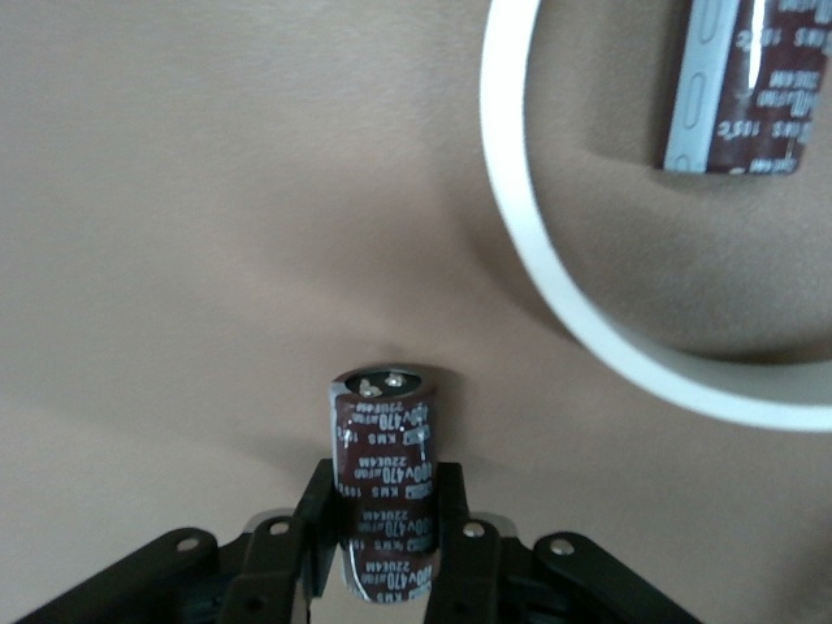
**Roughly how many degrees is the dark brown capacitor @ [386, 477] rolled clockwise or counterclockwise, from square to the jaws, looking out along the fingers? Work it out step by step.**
Ends: upper [383, 365]; lower [389, 603]
Axis, lower to upper (right, down, forward): (-0.02, -1.00, -0.06)
Fingers: (0.01, -0.08, 1.00)
Result: 0°

